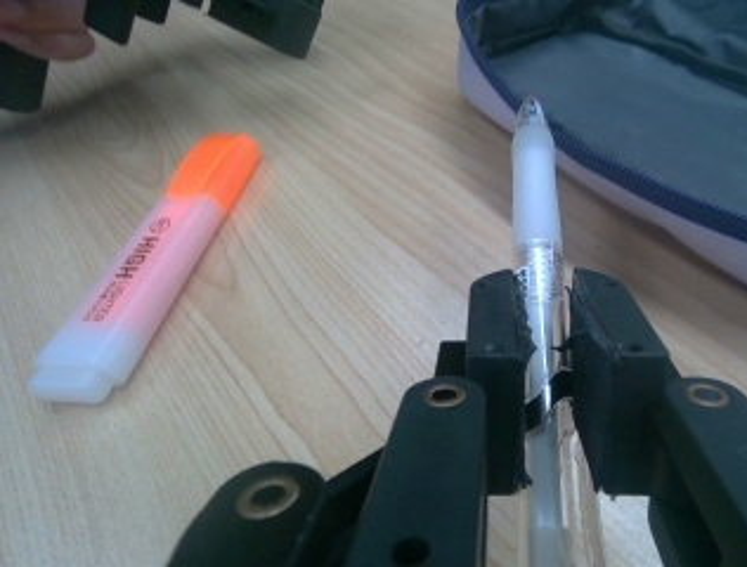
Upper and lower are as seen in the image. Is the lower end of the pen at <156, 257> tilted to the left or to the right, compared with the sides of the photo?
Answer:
Left
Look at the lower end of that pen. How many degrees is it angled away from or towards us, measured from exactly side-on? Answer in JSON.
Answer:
{"direction": "towards", "degrees": 32}
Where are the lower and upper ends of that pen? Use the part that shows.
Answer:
<59, 404> and <240, 130>
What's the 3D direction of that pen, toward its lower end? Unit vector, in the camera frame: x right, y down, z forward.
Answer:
[-0.23, 0.78, -0.58]
